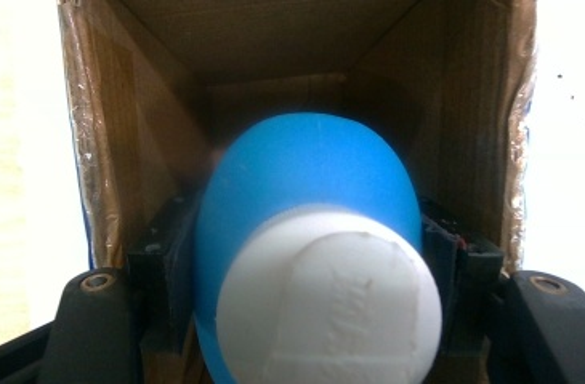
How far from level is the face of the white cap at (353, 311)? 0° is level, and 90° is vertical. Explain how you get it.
Normal (right, down, forward): [0.07, 0.04, -1.00]
Up: [0.03, 0.11, -0.99]
Result: 5 degrees.
